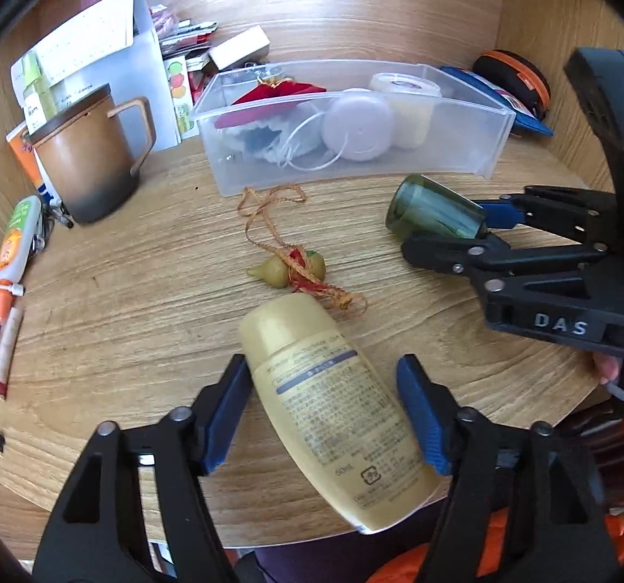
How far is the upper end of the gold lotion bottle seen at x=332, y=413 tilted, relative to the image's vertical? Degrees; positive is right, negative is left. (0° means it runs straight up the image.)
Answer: -32
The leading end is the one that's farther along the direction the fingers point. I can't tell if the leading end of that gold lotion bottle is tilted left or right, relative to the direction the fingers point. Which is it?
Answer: left
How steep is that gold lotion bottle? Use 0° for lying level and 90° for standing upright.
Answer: 0°
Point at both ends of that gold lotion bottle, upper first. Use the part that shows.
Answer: x=268, y=300 and x=404, y=519
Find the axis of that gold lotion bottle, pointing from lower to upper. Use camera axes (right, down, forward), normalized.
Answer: x=-0.48, y=-0.72, z=0.50
